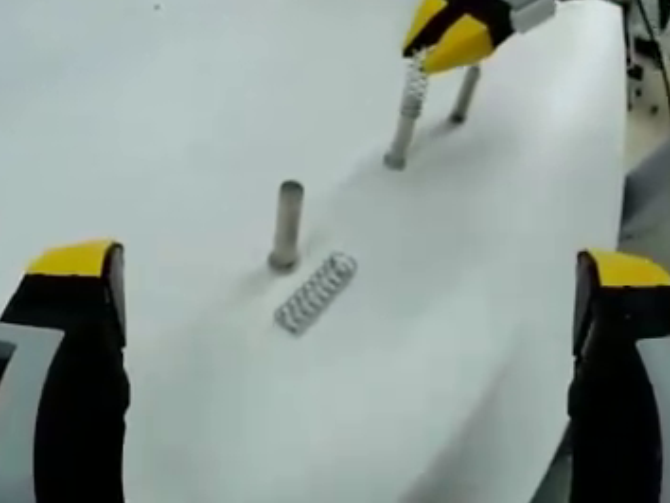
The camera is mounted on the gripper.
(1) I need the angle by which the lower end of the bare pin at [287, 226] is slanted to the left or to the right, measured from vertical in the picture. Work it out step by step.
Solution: Ends: lower [283, 272]; upper [292, 180]
Result: 6 deg to the left
